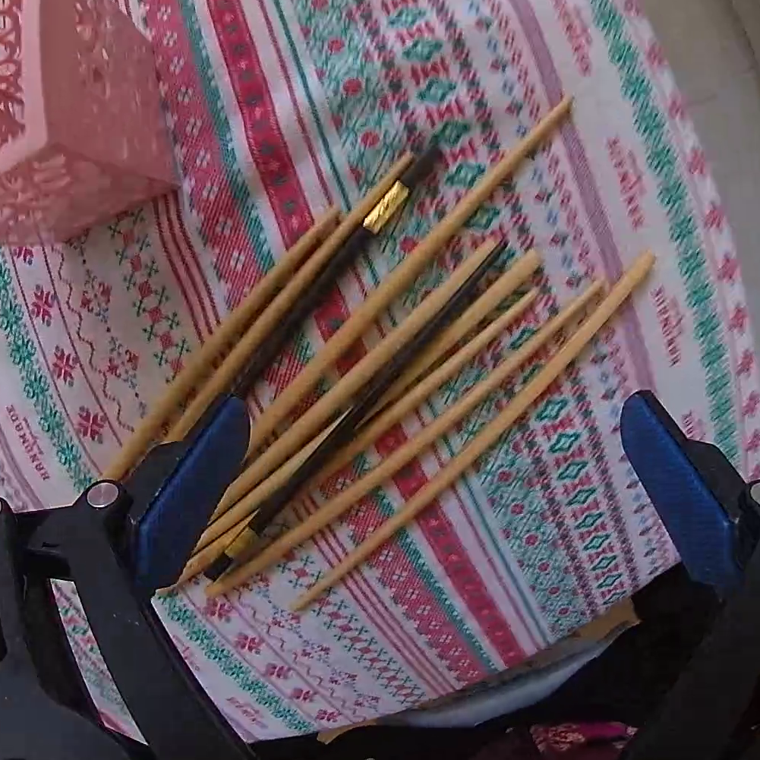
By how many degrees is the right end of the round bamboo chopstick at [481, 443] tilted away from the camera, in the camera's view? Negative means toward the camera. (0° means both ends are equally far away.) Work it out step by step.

Ends: right [651, 253]; left [291, 608]
Axis, left to right (right, down, forward): x=0.70, y=-0.70, z=-0.14
Result: -7

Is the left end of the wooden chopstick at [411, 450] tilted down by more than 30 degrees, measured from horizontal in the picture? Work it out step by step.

Ends: left [208, 595]; right [601, 282]
Result: Yes

